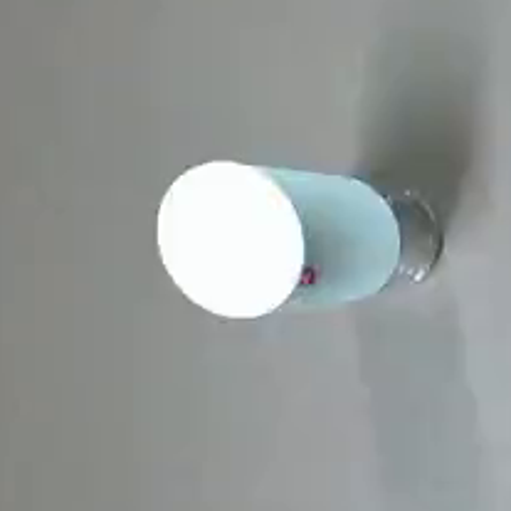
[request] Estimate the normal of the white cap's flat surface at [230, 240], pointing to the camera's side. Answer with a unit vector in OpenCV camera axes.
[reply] [-0.47, 0.03, -0.88]
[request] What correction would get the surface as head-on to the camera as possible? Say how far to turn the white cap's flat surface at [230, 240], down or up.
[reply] turn it up by 1°
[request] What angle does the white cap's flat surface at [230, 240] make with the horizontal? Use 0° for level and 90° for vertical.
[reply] 2°
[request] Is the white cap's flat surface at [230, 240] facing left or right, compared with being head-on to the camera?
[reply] left
